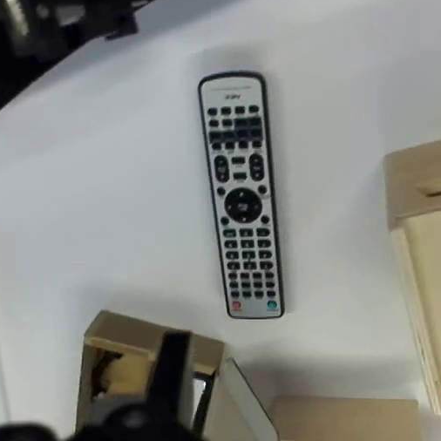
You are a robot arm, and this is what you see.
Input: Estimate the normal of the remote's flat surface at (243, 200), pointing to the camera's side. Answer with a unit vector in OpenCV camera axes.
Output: x=-0.19, y=0.38, z=-0.91
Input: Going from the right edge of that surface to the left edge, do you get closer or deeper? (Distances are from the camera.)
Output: Deeper
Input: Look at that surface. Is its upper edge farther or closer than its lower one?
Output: Closer
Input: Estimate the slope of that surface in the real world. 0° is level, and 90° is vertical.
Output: 1 degree
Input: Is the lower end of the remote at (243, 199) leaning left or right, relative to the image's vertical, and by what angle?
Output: 6 degrees right
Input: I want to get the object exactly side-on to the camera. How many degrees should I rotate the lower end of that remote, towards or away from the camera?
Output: Turn it 20 degrees towards the camera
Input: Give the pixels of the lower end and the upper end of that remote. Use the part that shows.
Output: (256, 319) and (230, 72)
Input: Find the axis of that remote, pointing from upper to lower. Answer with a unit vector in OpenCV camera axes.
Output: x=0.12, y=0.93, z=0.36
